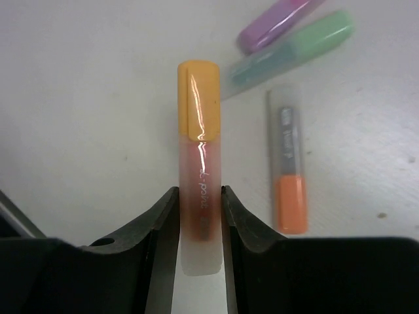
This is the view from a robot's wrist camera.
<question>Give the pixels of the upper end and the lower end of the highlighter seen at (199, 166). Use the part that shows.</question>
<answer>(200, 60) and (198, 275)</answer>
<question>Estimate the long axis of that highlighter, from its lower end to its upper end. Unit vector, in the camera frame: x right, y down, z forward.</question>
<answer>[0.00, -1.00, 0.02]</answer>
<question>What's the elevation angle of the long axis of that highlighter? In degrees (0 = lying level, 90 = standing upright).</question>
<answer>2 degrees</answer>
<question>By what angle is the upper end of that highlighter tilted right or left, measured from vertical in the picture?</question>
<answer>0 degrees</answer>
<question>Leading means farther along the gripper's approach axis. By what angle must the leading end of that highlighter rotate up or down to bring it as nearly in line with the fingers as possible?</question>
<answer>turn it down by 39 degrees</answer>
